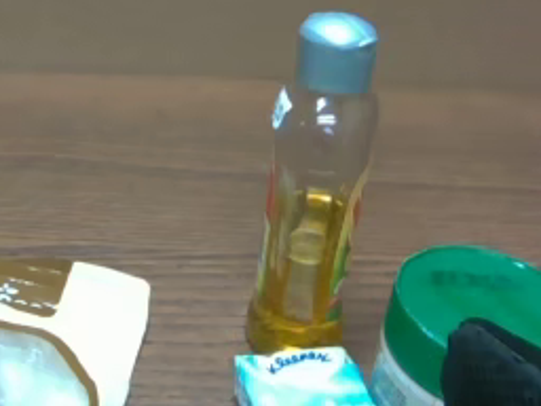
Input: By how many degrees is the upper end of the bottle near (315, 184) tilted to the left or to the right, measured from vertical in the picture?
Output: Right by 8 deg.
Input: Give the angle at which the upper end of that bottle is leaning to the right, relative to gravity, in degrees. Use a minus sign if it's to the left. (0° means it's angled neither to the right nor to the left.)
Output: -1
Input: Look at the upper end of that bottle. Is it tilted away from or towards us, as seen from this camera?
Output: Towards.
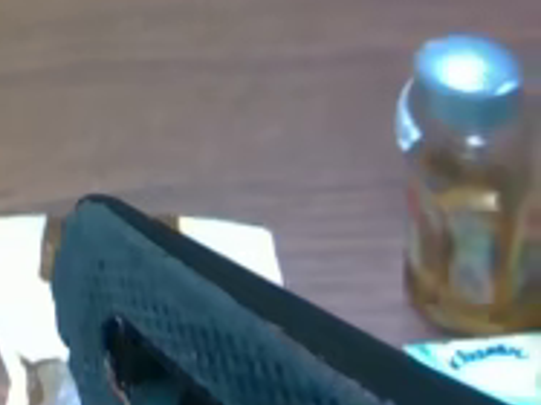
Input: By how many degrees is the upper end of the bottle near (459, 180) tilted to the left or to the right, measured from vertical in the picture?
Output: Right by 4 deg.
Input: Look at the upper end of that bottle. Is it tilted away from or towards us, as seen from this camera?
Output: Towards.
